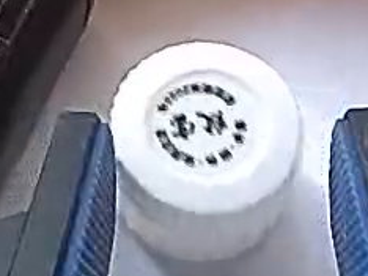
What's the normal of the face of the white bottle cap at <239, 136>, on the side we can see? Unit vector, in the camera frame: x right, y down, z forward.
[0.05, -0.39, -0.92]
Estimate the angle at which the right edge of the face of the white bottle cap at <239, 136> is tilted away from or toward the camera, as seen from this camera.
6 degrees away
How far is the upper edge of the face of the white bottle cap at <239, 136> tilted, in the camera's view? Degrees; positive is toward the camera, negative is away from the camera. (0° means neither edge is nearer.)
-23
